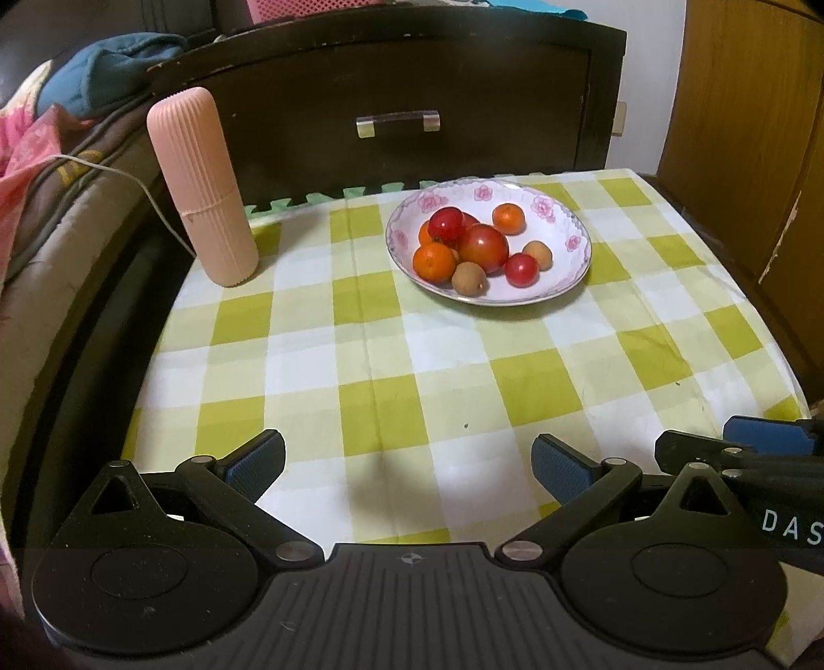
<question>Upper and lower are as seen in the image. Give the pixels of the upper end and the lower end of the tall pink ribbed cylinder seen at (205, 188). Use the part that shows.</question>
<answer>(178, 93) and (239, 283)</answer>
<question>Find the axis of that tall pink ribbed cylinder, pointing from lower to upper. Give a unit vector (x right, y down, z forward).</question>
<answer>x=0.00, y=-0.65, z=-0.76</answer>
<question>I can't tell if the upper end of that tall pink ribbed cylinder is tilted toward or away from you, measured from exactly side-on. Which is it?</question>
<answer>toward me</answer>
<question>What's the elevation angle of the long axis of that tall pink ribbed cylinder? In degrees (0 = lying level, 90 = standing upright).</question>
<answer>86°</answer>
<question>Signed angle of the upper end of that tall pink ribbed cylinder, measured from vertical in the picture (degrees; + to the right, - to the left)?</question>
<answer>-18</answer>
